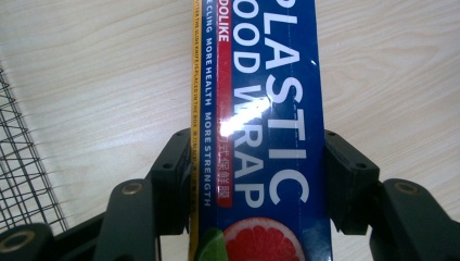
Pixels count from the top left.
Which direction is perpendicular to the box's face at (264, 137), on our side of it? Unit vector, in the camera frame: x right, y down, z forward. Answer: [0.17, -0.21, -0.96]
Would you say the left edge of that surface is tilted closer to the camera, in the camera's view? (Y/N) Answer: Y
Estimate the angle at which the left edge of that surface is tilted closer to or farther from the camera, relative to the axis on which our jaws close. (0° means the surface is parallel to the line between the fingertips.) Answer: Closer by 10°.
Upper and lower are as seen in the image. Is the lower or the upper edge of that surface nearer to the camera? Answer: Lower.
